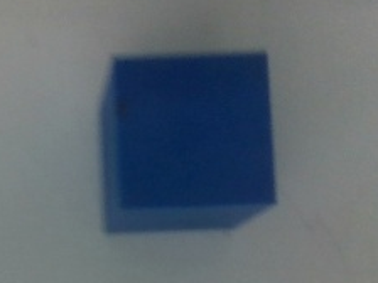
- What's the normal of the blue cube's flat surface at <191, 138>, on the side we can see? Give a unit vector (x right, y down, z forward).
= [0.17, -0.30, -0.94]
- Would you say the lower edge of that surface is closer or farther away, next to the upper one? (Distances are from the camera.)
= Closer.
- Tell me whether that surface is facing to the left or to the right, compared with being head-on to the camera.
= To the right.
